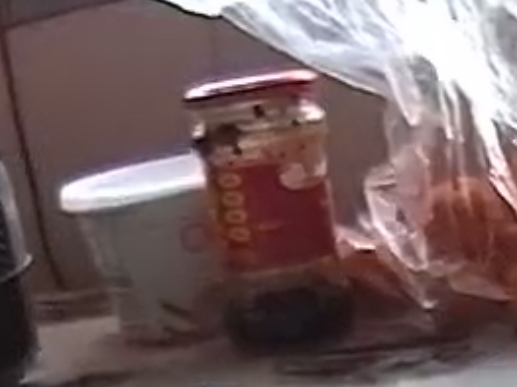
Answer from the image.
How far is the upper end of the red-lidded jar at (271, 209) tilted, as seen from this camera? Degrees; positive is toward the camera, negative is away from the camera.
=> 10
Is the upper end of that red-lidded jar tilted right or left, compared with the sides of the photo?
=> left
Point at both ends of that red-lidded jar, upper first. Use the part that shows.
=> (250, 73) and (292, 345)
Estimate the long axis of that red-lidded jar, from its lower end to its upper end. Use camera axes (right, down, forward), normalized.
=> [-0.16, -0.98, -0.16]
